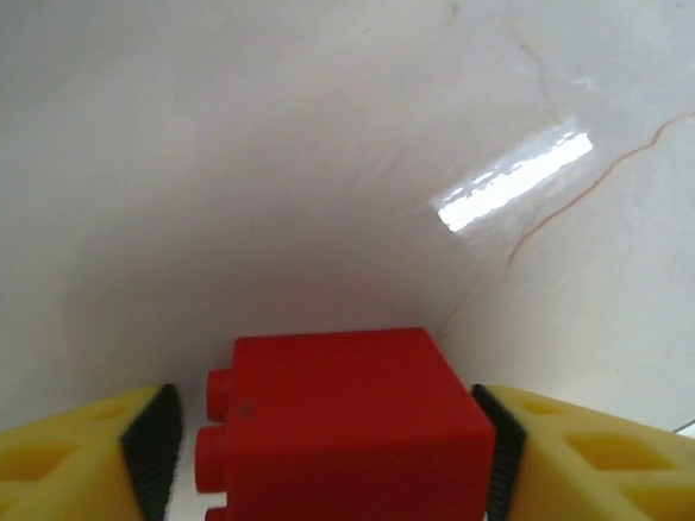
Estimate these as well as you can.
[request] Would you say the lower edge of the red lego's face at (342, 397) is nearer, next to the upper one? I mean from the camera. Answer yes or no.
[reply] Yes
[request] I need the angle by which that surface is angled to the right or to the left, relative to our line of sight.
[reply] 4 deg right
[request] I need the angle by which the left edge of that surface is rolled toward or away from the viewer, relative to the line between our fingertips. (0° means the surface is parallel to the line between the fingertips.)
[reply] 2 deg toward
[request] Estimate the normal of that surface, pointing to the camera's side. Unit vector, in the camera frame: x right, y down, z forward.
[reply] x=0.03, y=-0.94, z=-0.35
